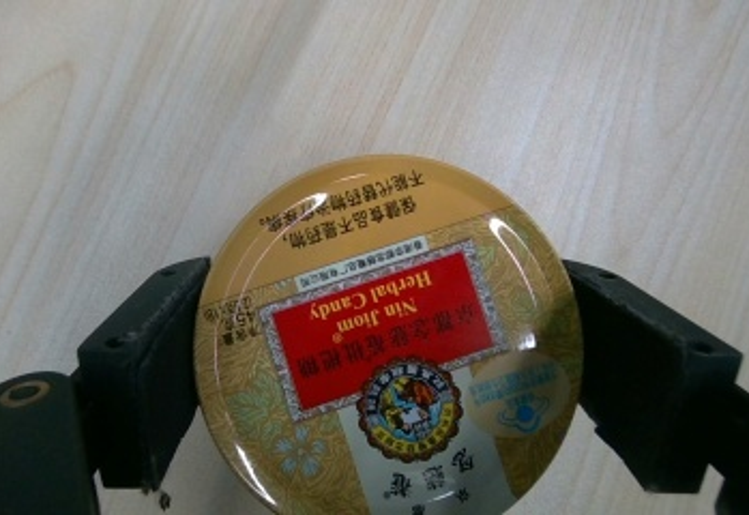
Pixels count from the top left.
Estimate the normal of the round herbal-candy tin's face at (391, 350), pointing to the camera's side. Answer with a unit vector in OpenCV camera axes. x=0.11, y=-0.08, z=-0.99
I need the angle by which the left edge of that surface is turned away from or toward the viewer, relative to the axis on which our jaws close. Toward by 2 deg.
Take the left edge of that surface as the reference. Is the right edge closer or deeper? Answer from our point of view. Deeper.
